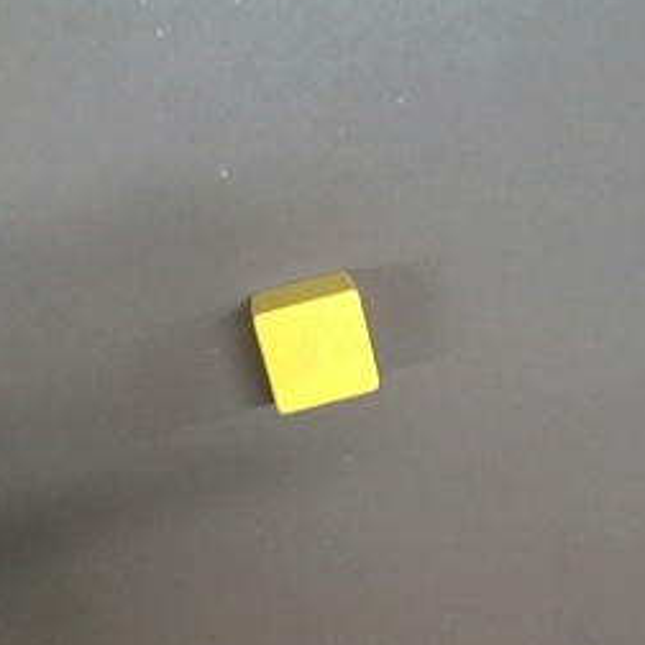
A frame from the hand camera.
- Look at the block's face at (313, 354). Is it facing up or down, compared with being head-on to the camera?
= down
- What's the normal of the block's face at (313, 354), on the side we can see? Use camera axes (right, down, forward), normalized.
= x=0.02, y=0.19, z=-0.98
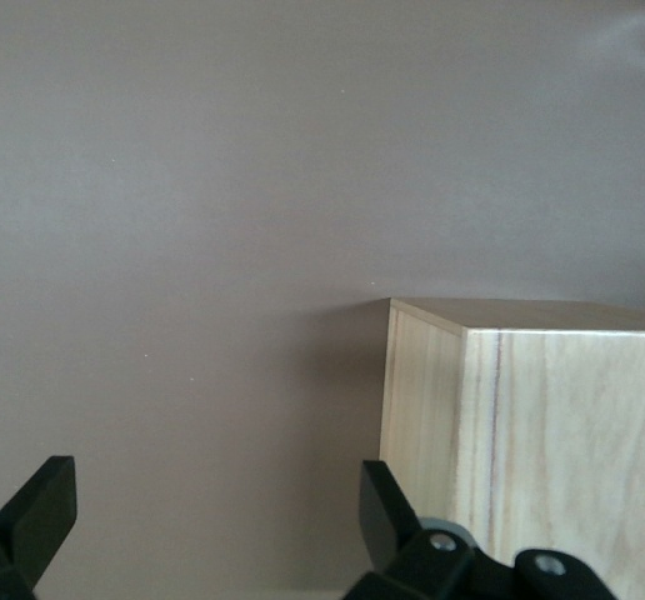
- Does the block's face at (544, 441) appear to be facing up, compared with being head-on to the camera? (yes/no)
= no
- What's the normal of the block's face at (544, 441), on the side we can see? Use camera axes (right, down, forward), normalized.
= x=0.17, y=0.12, z=-0.98
